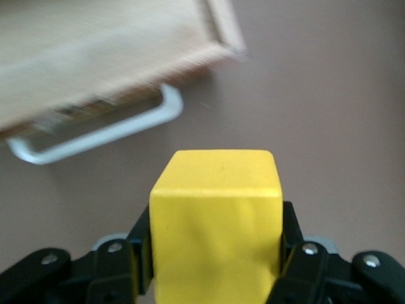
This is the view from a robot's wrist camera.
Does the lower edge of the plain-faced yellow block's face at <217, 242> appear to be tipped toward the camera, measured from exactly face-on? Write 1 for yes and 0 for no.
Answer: 0
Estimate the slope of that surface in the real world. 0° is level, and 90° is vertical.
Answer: 13 deg
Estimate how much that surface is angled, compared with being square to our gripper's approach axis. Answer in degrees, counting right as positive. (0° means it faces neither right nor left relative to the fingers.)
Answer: -4
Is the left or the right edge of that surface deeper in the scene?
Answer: The left edge
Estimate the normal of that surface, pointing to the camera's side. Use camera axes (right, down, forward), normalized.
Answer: [-0.18, 0.24, -0.95]
